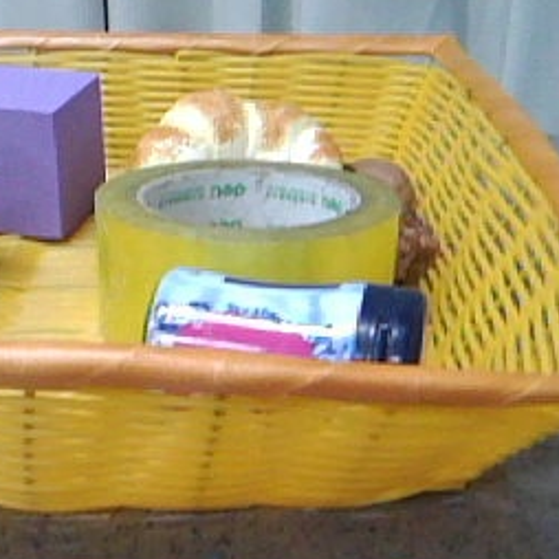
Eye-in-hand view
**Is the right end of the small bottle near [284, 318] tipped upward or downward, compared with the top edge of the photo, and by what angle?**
6° down

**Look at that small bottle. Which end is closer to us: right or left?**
right

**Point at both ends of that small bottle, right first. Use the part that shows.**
[423, 332] and [149, 305]

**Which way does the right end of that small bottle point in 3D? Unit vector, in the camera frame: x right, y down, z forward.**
(0.98, 0.09, -0.17)

